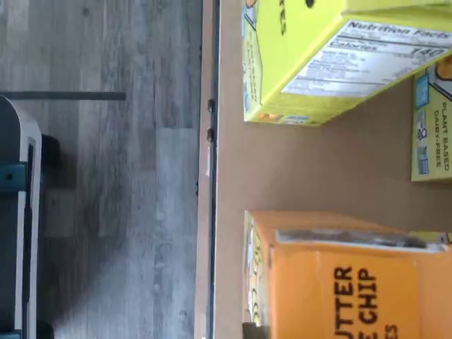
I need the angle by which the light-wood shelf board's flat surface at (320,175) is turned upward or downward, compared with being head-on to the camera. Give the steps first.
Normal (right, down, forward): [0.07, -0.11, -0.99]
Result: 6° up
